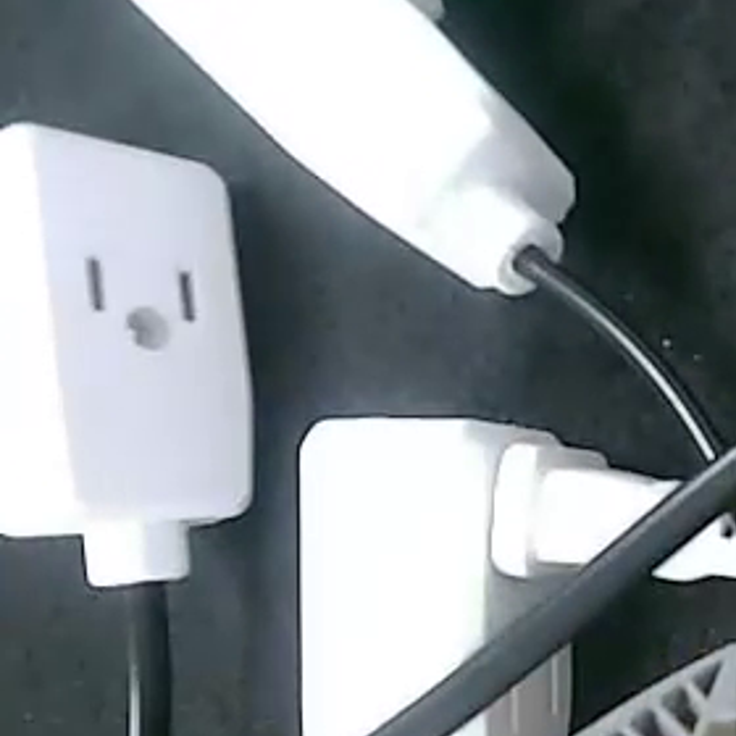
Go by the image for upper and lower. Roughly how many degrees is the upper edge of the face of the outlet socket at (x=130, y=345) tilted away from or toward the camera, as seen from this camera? away by 9 degrees
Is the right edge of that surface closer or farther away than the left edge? farther away
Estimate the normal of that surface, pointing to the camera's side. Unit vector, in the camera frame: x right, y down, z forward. (0.57, -0.13, -0.81)
